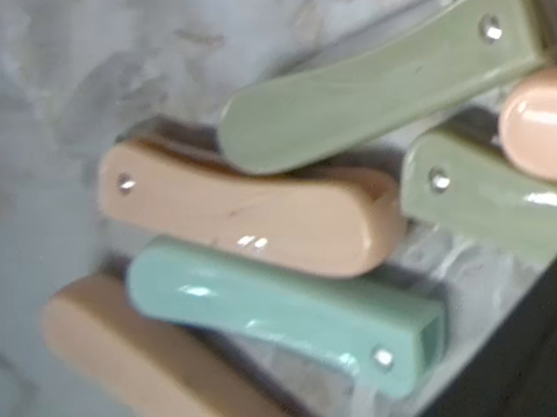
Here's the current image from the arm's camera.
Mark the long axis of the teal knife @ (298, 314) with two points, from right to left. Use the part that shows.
(441, 355) and (128, 265)
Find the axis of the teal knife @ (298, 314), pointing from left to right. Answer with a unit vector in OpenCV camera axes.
x=0.63, y=0.27, z=-0.73
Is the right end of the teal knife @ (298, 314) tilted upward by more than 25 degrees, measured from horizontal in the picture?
no
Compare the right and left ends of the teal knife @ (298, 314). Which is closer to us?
the right end
